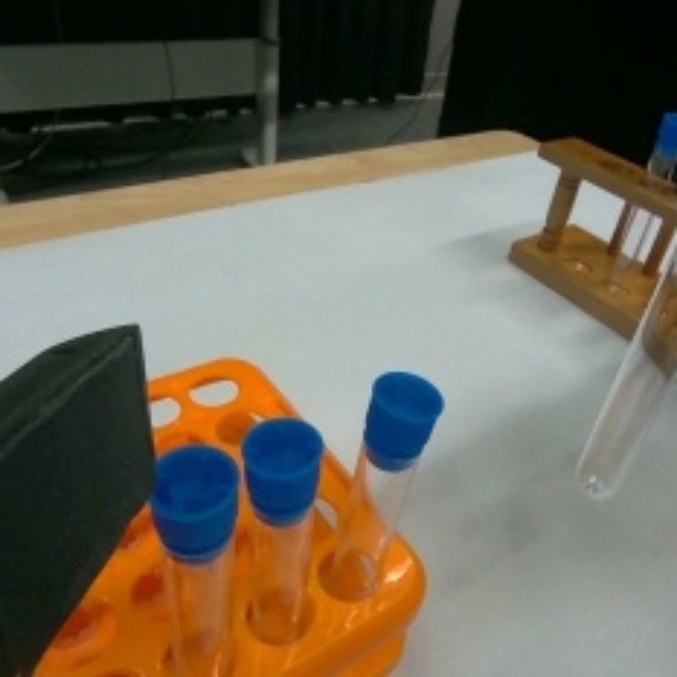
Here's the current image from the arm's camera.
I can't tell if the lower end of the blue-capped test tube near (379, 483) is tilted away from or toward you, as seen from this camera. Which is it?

away

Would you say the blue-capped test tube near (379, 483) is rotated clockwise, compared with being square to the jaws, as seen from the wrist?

yep

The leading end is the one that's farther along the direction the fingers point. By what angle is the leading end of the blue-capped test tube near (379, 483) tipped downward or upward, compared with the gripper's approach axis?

down by 72 degrees

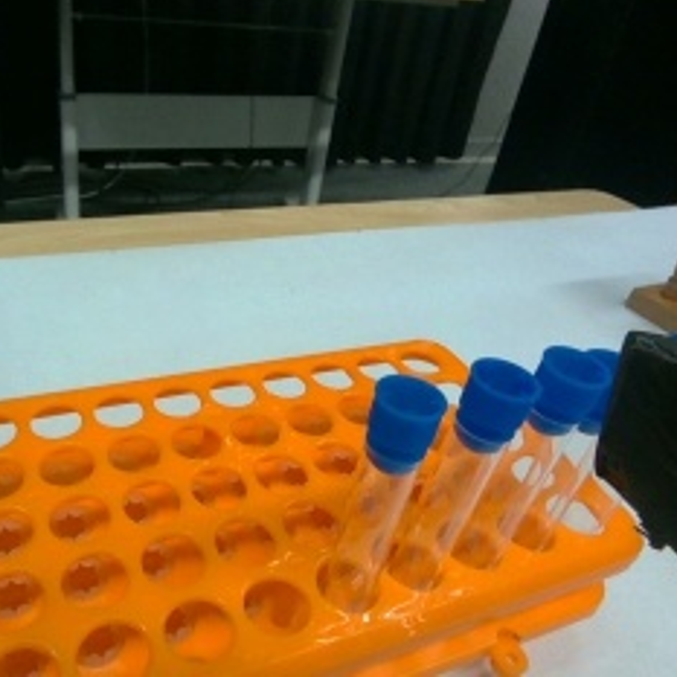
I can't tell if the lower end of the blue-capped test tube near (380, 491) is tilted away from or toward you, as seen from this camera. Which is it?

away

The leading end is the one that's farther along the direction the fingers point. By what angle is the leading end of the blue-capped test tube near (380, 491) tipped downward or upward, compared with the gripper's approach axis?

down by 70 degrees

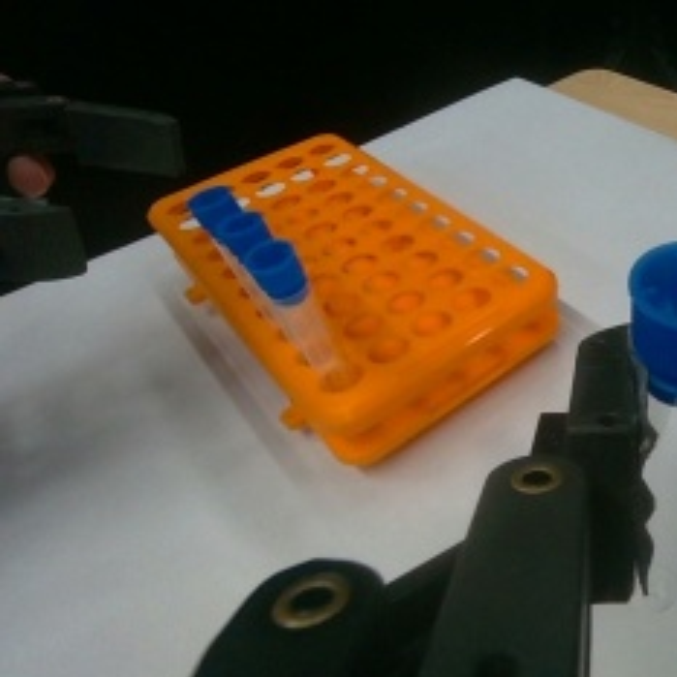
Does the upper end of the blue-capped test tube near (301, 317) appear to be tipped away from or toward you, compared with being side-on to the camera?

toward

